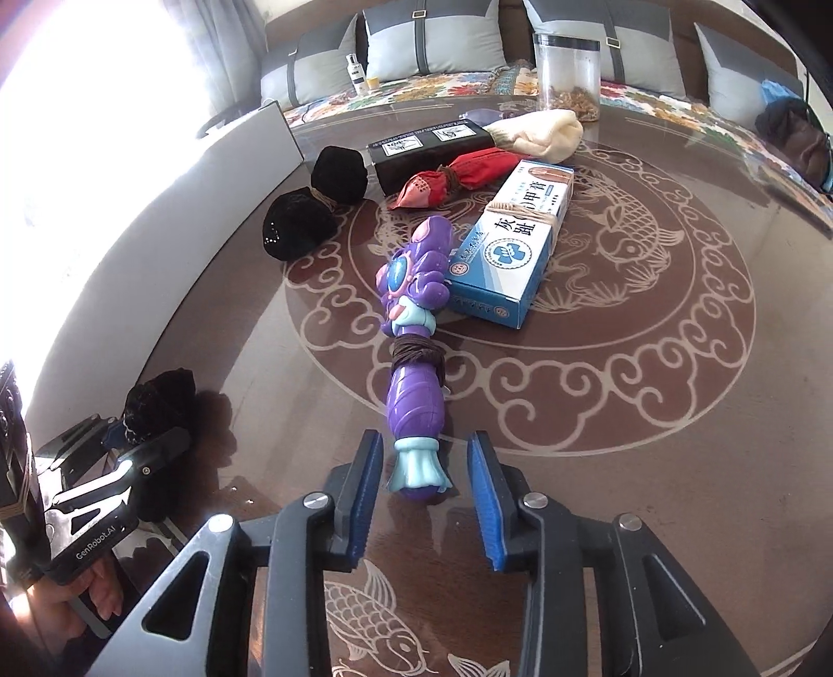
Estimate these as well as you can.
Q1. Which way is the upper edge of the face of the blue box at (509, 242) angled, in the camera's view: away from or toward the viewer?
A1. Away from the viewer

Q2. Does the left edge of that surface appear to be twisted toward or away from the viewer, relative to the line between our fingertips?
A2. Away from the viewer

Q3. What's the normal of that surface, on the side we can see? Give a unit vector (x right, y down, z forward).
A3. [-0.22, -0.56, -0.80]

